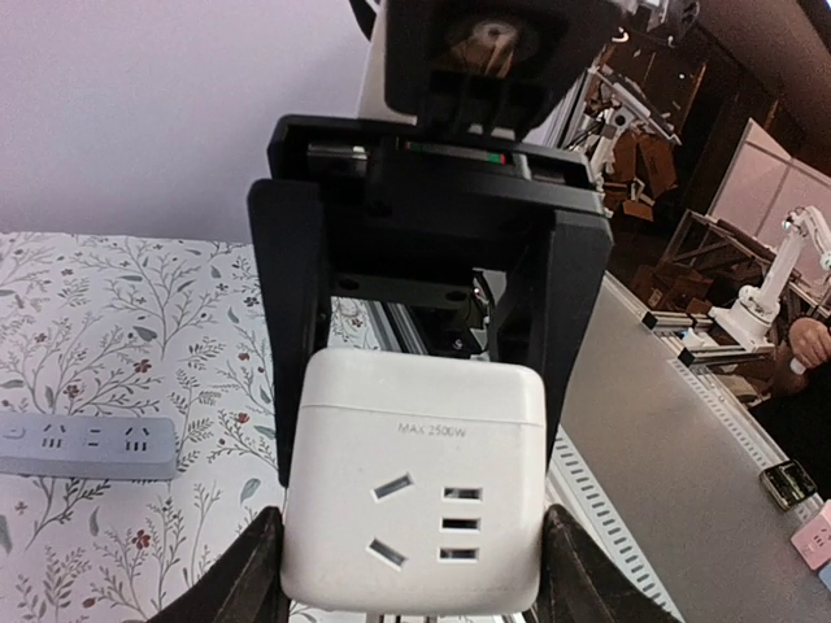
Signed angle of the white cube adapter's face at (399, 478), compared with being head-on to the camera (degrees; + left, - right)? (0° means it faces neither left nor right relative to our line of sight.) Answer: -4
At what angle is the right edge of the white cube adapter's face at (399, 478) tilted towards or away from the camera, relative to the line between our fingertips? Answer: 6 deg away from the camera
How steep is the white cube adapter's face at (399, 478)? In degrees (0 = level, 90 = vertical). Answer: 34 deg
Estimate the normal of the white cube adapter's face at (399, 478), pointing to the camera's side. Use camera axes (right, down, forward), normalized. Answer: x=0.11, y=-0.39, z=-0.92
